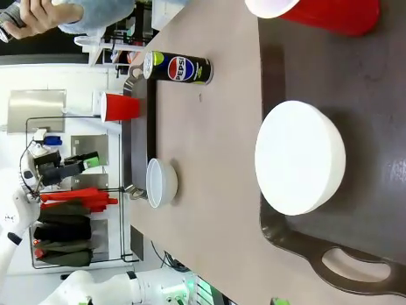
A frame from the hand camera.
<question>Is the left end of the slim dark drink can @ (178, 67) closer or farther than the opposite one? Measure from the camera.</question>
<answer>Closer</answer>
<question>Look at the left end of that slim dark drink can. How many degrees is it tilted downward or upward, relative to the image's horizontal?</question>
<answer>7° up</answer>
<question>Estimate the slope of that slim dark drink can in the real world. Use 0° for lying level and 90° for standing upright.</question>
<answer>89°</answer>
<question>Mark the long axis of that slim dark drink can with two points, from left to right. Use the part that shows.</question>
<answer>(143, 63) and (212, 72)</answer>
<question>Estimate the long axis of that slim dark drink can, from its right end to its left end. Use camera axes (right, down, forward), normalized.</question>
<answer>[-0.89, -0.03, -0.45]</answer>
